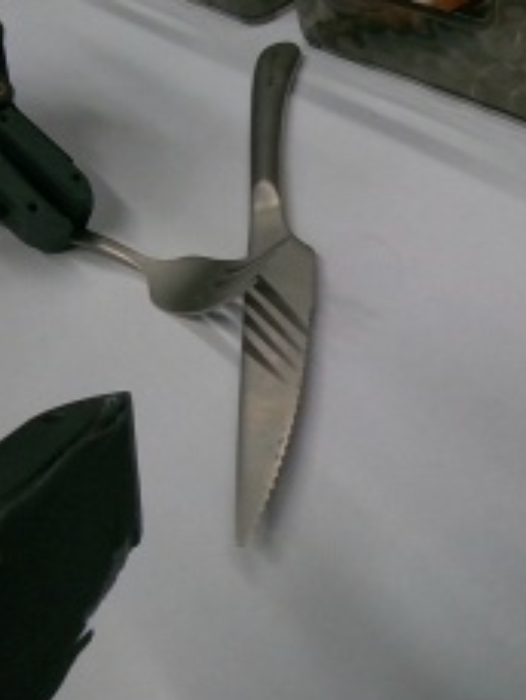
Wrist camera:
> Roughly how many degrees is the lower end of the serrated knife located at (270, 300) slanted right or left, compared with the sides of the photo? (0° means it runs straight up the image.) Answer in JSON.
{"direction": "none", "degrees": 0}
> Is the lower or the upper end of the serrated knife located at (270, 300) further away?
the upper end
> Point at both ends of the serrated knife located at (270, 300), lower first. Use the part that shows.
(270, 542) and (270, 42)
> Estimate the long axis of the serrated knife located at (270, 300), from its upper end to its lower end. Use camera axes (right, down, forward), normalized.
[-0.01, 0.76, -0.65]
